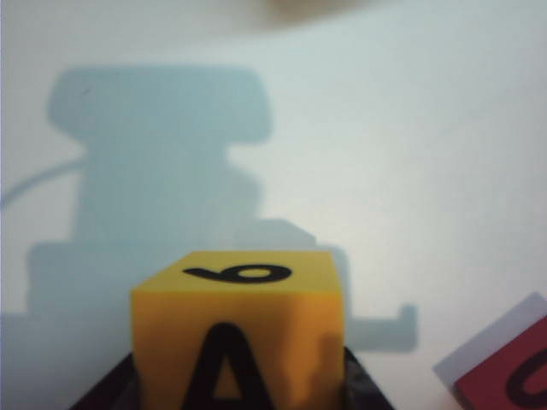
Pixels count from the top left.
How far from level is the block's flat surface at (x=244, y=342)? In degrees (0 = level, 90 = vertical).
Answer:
4 degrees
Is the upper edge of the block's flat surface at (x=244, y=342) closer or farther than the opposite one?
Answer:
closer
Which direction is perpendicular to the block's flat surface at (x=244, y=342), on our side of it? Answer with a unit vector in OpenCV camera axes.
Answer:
x=0.01, y=0.12, z=-0.99
